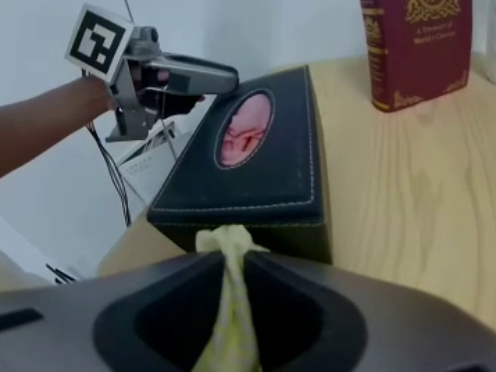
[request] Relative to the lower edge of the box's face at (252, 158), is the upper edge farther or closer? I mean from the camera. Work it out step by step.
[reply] Normal (right, down, forward): (-0.34, -0.62, -0.70)
Result: Farther.
